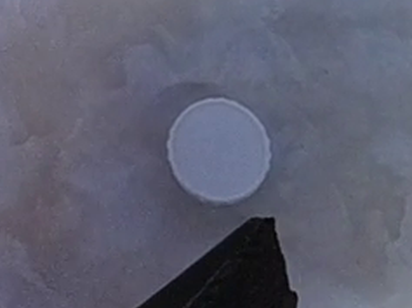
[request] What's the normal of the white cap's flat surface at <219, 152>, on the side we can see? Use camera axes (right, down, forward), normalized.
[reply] (-0.01, -0.14, -0.99)
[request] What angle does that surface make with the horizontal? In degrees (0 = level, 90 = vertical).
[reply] 1 degree.
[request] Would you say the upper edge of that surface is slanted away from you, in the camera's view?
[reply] Yes.
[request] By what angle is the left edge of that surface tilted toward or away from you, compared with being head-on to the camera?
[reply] 0 degrees.
